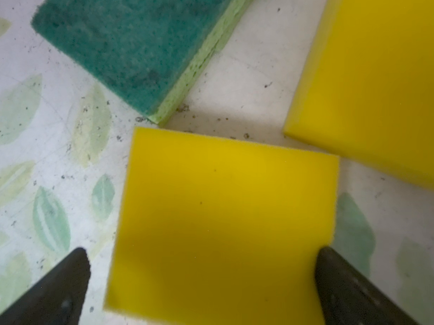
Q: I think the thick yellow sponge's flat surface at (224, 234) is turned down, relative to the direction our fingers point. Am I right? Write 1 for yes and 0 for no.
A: 0
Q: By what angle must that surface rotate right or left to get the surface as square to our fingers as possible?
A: Turn it 11 degrees right
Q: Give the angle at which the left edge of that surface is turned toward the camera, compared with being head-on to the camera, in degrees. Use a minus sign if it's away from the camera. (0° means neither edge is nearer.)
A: -4
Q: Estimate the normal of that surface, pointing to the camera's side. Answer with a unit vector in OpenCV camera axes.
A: x=-0.09, y=0.01, z=-1.00
